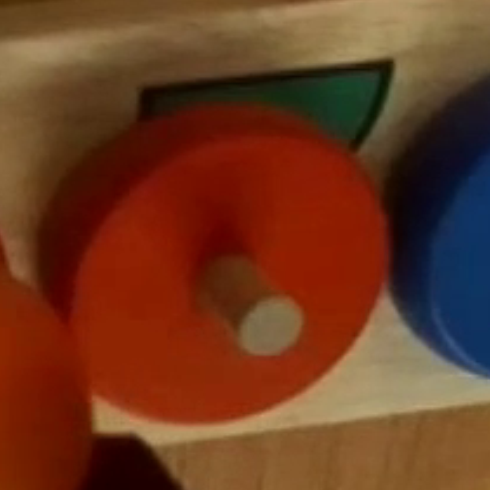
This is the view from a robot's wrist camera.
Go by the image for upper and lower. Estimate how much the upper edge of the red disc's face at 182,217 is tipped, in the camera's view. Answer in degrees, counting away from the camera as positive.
-25

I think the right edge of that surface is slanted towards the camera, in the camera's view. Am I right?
no

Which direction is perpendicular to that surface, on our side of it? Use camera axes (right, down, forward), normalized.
x=0.36, y=0.42, z=-0.83

